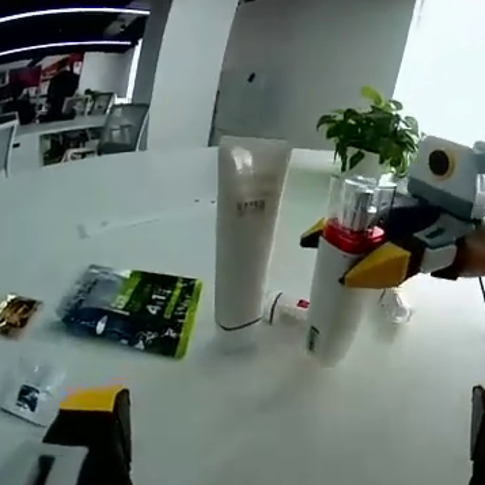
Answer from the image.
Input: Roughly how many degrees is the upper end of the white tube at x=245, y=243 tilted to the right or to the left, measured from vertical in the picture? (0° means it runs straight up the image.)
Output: 7° right
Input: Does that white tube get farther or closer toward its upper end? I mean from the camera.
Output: closer
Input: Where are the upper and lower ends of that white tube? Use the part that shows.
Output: x=261, y=138 and x=235, y=348
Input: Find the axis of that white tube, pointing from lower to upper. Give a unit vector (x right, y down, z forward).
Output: [0.10, -0.89, -0.43]
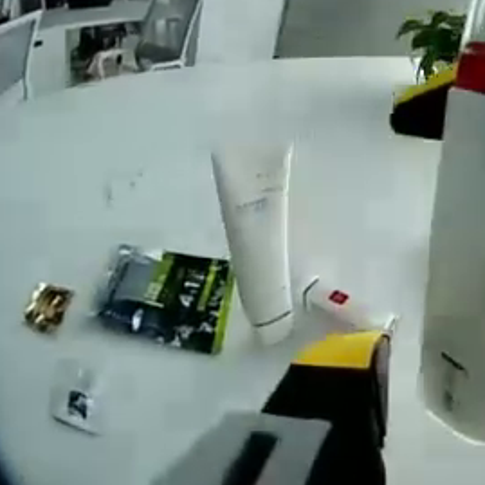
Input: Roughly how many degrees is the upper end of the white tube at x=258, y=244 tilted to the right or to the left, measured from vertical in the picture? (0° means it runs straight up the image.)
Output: 6° left
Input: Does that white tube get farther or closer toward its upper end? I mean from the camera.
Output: closer
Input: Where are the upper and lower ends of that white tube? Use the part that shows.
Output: x=252, y=143 and x=275, y=343
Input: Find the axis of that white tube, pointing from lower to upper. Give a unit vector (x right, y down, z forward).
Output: [-0.10, -0.80, -0.59]
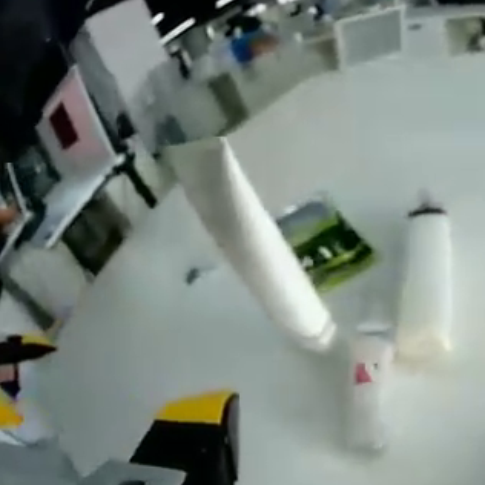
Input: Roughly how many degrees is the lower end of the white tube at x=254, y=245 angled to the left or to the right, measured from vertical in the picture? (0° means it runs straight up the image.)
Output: 34° right
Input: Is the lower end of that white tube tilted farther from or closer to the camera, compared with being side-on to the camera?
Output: farther
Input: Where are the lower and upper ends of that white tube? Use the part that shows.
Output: x=327, y=347 and x=188, y=139
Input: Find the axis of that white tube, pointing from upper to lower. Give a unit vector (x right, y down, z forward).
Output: [0.50, 0.72, 0.48]
